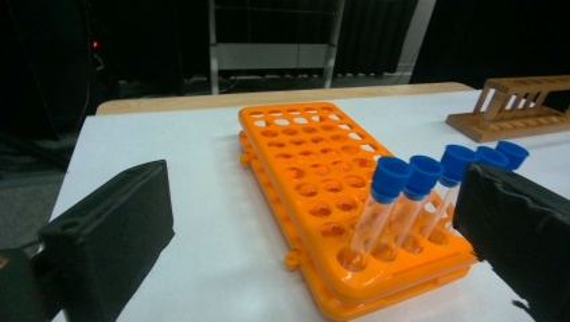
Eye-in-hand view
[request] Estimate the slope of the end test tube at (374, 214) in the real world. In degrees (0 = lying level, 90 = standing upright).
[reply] 82 degrees
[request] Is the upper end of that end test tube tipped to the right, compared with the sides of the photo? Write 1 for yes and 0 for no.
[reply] 1
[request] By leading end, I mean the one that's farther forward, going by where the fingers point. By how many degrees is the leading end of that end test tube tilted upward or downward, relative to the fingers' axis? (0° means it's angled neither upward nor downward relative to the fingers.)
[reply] 65 degrees down
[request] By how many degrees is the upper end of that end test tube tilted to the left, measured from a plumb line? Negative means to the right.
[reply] -2
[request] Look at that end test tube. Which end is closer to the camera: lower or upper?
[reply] upper
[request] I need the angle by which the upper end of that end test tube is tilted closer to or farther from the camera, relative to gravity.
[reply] 7 degrees closer
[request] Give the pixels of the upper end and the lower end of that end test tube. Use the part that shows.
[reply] (399, 159) and (349, 270)
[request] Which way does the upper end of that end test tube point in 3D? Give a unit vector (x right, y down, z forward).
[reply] x=0.06, y=-0.74, z=-0.67
